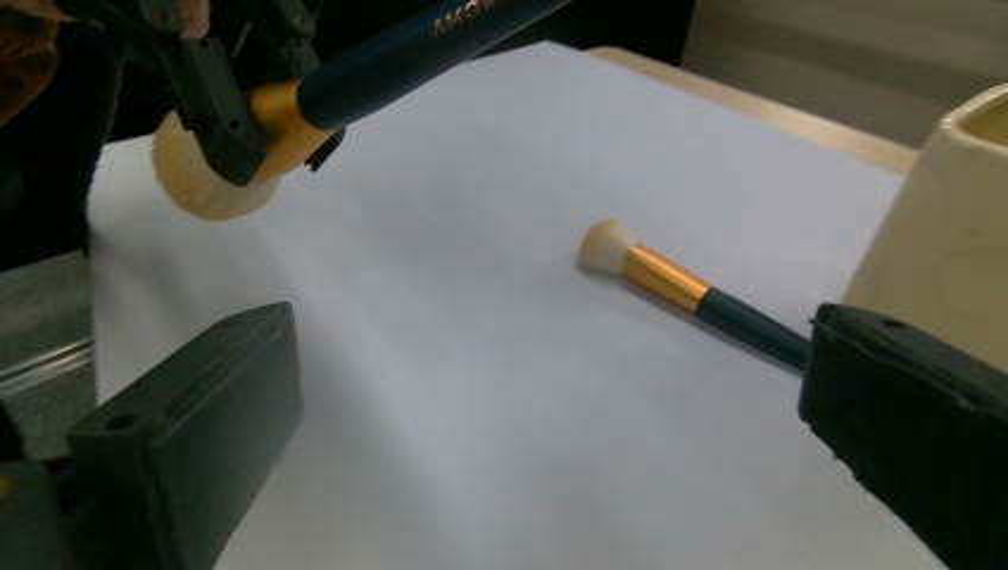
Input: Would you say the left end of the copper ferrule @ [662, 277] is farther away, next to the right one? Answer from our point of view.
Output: Yes
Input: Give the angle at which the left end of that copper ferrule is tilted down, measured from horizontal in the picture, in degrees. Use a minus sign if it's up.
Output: -29
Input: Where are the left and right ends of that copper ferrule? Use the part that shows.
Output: [625, 257] and [701, 299]
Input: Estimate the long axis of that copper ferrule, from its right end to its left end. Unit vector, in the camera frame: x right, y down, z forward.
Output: [-0.71, -0.49, 0.50]
